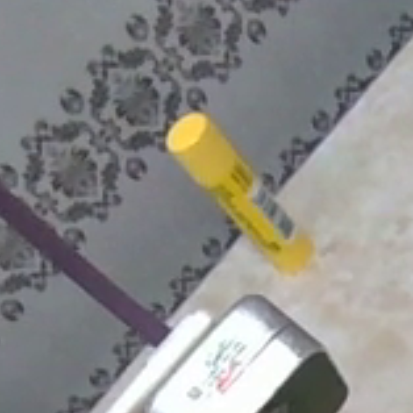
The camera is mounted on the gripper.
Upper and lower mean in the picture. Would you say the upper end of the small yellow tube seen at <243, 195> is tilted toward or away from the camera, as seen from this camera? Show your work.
Ends: upper <178, 120>; lower <304, 266>
Axis, lower to upper (right, down, forward): x=-0.58, y=-0.62, z=-0.53
Result: Toward.

